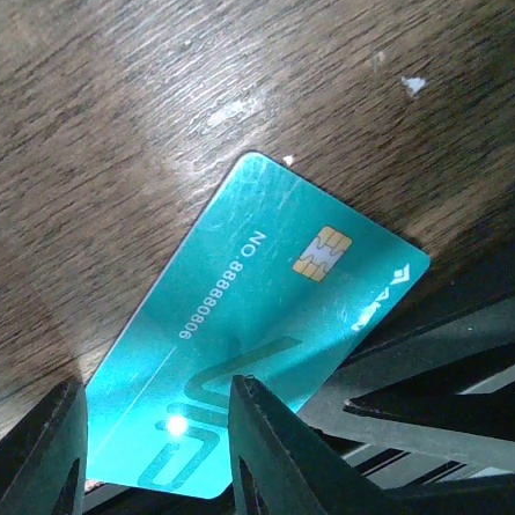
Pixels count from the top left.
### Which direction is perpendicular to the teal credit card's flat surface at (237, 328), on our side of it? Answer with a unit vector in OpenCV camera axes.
x=0.38, y=0.51, z=-0.77

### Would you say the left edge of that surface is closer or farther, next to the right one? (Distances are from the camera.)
closer

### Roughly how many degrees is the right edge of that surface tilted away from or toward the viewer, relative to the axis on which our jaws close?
away by 12 degrees

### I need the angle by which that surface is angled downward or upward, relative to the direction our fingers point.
down by 5 degrees

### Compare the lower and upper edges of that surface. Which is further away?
lower

